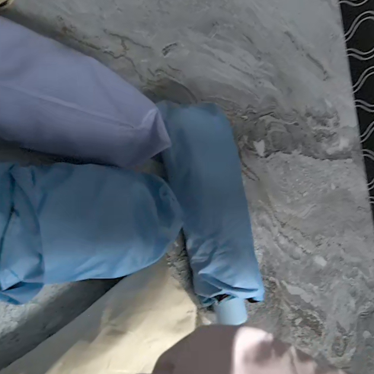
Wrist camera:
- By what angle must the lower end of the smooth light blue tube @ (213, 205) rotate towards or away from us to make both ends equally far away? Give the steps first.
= Ends: lower (235, 308); upper (190, 94)
Axis, upper to lower (right, down, forward): (0.22, 0.97, -0.11)
Result: Turn it away from us by 3 deg
